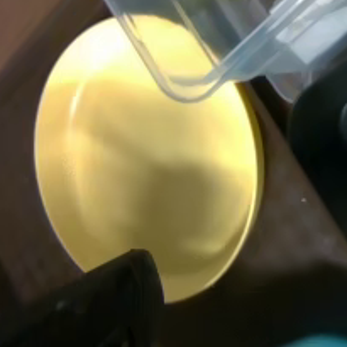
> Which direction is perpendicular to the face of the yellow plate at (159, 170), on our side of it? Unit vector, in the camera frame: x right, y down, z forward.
x=-0.68, y=0.17, z=-0.71
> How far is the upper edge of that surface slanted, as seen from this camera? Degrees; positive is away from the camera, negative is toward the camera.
-13
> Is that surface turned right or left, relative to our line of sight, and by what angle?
45 degrees left.
